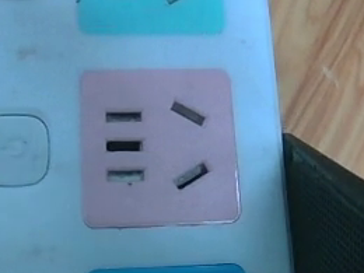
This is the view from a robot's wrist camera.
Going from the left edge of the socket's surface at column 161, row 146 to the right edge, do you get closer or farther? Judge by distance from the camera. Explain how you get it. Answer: Normal (right, down, forward): x=0.21, y=-0.15, z=-0.97
Result: Farther
